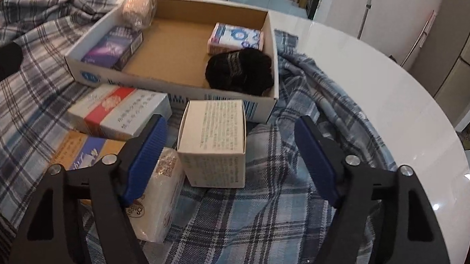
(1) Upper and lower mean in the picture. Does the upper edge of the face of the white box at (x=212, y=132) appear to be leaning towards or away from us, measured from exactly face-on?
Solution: Away.
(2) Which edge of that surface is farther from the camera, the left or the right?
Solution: Left.
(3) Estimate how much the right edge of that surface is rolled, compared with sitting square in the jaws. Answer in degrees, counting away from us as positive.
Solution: -6
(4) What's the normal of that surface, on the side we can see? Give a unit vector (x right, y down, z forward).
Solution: [-0.08, -0.65, -0.75]
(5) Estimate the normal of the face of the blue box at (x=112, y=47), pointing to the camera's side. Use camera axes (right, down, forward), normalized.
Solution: [0.16, -0.53, -0.83]
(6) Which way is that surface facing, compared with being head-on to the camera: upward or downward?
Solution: Up.
